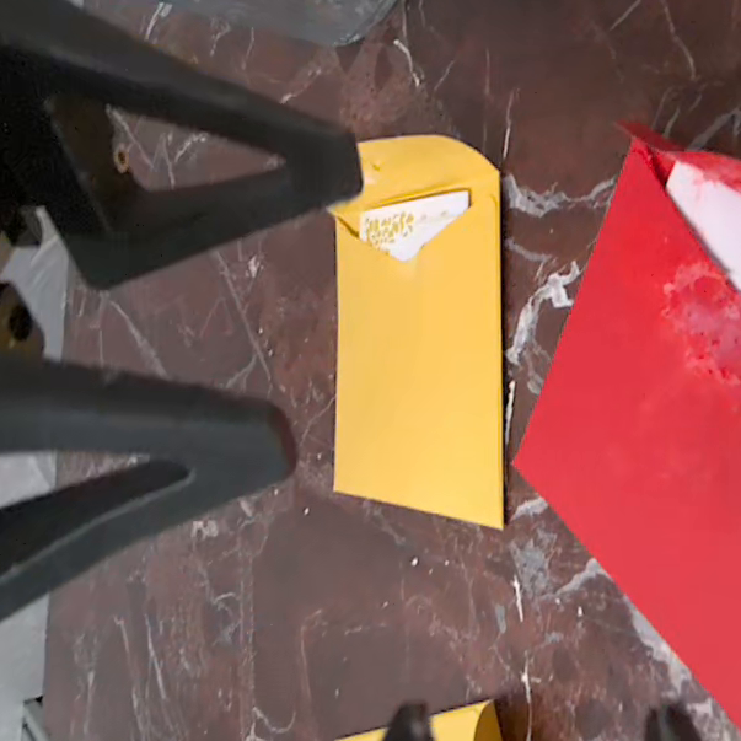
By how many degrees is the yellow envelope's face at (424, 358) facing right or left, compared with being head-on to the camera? 55° left
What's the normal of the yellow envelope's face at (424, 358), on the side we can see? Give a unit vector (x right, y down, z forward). [-0.85, 0.04, -0.52]
